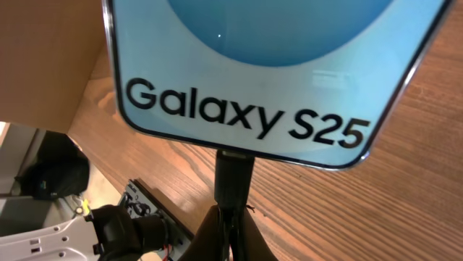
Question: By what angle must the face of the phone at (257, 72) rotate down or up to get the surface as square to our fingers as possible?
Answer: 0°

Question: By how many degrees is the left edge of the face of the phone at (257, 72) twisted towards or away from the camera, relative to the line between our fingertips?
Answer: 9° away

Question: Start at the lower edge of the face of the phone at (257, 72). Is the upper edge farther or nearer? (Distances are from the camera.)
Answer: nearer

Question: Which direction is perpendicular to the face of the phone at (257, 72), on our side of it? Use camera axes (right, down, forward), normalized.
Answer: [-0.15, 0.41, -0.90]

